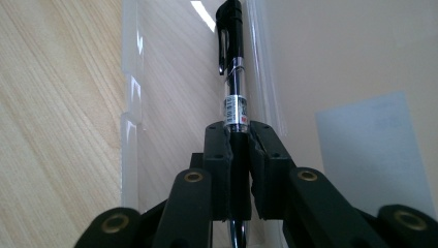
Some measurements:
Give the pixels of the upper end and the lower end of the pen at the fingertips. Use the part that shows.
(227, 0) and (246, 247)
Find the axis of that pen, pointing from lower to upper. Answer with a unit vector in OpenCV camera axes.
(-0.05, -0.97, 0.25)
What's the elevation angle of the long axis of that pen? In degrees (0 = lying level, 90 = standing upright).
3 degrees
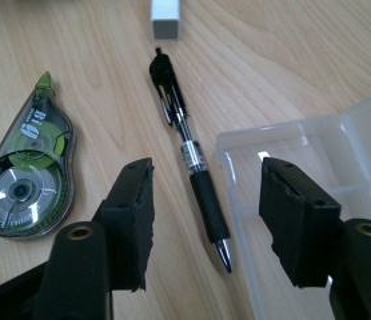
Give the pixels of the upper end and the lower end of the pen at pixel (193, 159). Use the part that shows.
(154, 49) and (232, 270)
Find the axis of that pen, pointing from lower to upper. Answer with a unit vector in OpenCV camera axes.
(-0.30, -0.87, 0.39)
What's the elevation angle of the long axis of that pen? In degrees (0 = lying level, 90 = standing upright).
2 degrees
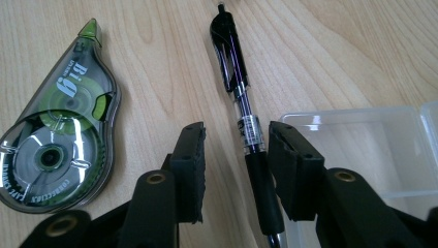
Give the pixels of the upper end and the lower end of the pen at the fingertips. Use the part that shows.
(216, 5) and (278, 246)
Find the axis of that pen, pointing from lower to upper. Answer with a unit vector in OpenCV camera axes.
(-0.21, -0.94, 0.26)
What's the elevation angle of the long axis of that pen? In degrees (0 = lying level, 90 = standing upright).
1 degree
